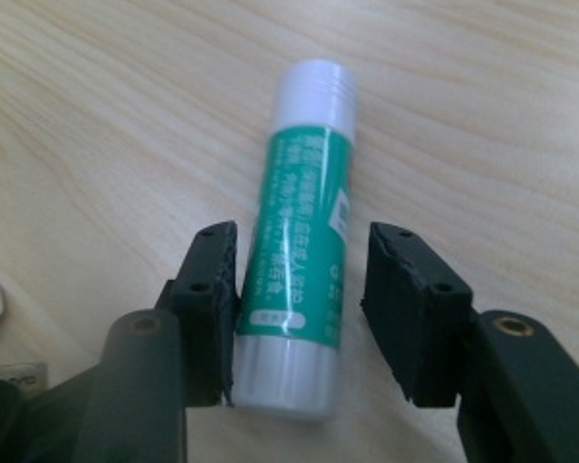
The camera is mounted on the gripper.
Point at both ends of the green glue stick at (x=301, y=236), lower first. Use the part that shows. (x=281, y=414) and (x=320, y=60)
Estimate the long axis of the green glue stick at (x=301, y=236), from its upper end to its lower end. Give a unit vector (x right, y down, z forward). [-0.11, 0.92, -0.37]
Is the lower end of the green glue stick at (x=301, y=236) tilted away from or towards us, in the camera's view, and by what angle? Towards by 25°
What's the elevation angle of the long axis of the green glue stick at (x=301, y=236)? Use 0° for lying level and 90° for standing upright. 5°
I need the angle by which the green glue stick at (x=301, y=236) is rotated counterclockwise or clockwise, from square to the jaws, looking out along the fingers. CW by 10°
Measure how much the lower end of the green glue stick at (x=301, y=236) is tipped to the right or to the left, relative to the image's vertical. Left by 6°
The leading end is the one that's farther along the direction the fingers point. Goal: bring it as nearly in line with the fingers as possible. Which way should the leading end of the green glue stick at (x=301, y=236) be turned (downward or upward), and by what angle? Turn it down by 51°
